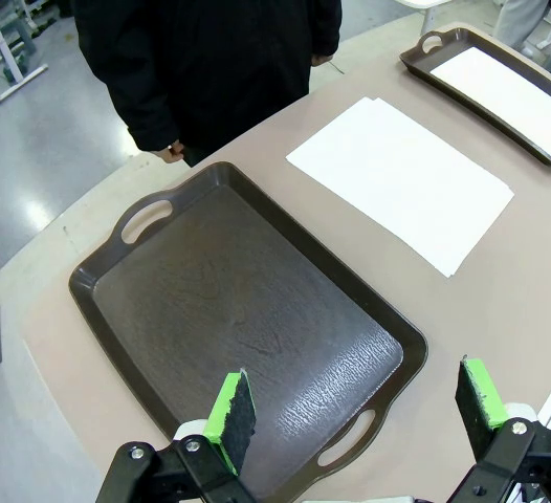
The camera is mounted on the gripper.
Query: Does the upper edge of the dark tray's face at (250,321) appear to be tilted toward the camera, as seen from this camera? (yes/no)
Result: no
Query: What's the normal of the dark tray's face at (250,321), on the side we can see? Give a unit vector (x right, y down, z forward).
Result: (-0.06, -0.46, -0.88)
